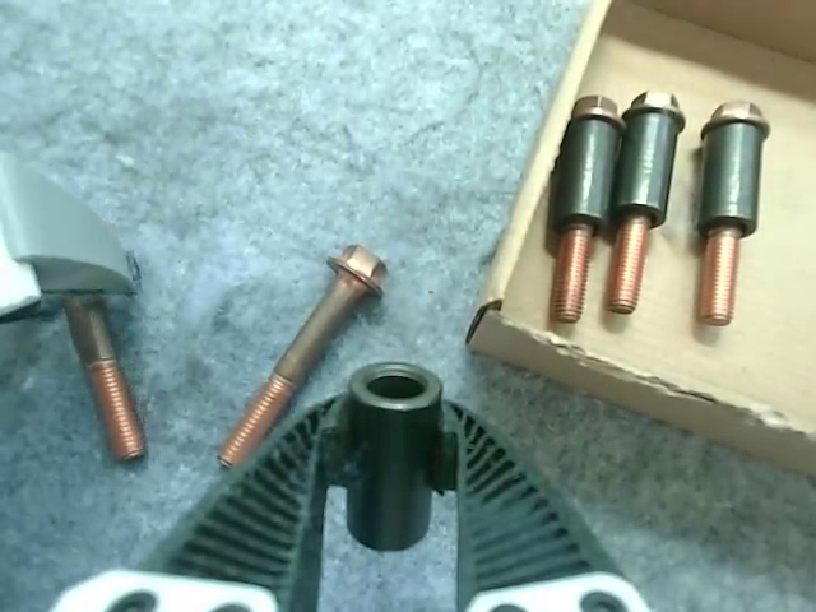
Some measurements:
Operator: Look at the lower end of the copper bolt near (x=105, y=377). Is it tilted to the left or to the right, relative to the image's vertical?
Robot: right
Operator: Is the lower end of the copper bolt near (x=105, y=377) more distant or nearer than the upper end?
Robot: nearer
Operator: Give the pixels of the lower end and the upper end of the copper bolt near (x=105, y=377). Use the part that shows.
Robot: (x=131, y=459) and (x=78, y=295)
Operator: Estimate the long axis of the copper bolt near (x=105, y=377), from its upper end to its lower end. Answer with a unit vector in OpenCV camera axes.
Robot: x=0.39, y=0.90, z=-0.18
